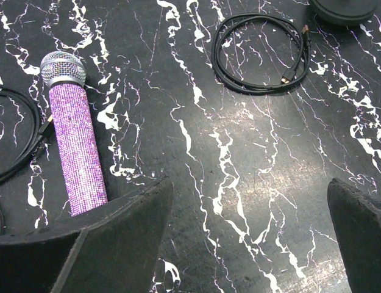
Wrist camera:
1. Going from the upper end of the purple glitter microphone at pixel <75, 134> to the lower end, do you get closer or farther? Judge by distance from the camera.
closer
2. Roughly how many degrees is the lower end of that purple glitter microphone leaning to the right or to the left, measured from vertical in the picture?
to the right by 11°
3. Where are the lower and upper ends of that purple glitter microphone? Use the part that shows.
<90, 211> and <59, 52>
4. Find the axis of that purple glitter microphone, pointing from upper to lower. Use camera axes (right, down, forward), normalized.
x=0.28, y=0.90, z=-0.33
